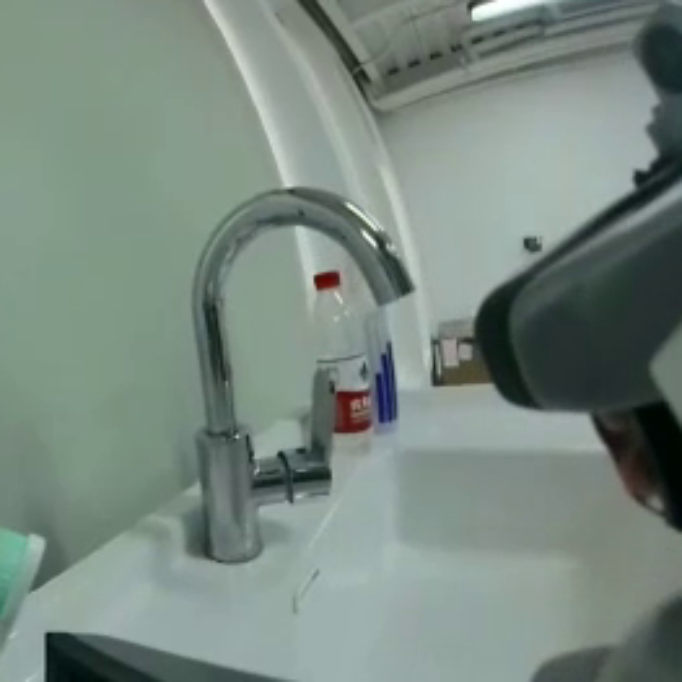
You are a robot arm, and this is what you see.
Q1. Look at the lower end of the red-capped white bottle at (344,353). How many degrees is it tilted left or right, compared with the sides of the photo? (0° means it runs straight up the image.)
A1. right by 14 deg

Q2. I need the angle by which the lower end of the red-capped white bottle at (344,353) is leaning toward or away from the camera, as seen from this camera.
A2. 0 deg

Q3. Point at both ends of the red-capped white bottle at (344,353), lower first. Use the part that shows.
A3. (361,434) and (320,273)

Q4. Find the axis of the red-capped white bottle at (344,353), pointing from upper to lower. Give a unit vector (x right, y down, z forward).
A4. (0.26, 0.97, -0.02)

